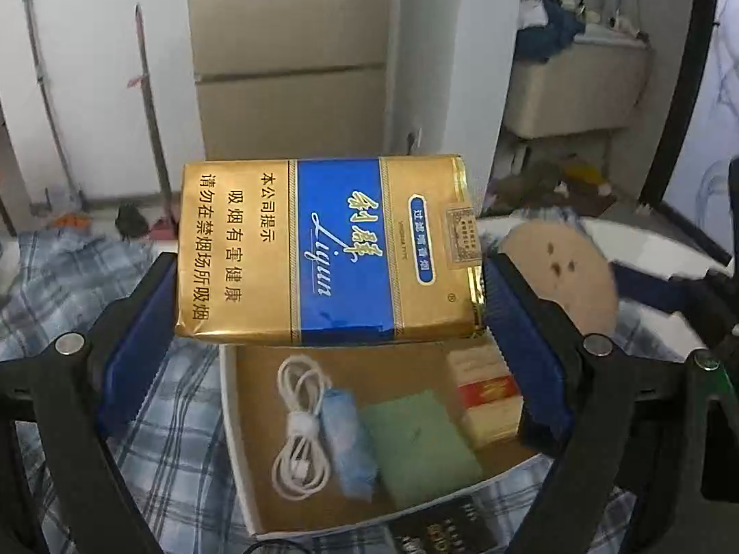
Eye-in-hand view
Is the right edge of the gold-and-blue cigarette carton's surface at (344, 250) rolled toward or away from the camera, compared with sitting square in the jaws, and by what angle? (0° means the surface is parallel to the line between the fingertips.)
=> 2 degrees away
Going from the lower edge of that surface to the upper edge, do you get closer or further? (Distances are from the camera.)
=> Further
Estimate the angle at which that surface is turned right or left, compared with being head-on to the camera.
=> 4 degrees right
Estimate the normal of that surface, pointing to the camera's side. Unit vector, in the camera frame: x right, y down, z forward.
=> [0.13, -0.26, -0.96]
